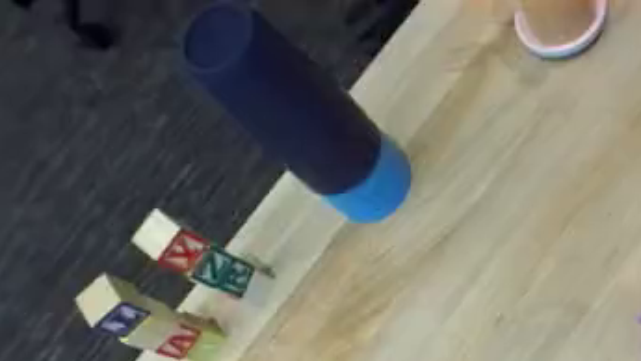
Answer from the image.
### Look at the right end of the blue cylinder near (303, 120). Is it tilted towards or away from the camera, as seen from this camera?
Away

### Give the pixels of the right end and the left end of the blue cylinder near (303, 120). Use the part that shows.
(394, 208) and (196, 17)

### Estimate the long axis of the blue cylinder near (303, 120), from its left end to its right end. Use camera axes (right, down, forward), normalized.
x=0.57, y=0.50, z=0.65

